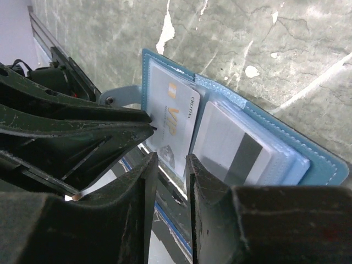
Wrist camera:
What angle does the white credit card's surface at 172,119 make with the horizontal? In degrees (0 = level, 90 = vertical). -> 2°.
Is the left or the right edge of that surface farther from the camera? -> Left.
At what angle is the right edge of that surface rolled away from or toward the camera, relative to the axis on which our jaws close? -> Toward by 50°.
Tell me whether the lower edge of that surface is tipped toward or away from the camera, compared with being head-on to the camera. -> Away.
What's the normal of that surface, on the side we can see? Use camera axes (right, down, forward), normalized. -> [-0.78, 0.30, -0.56]
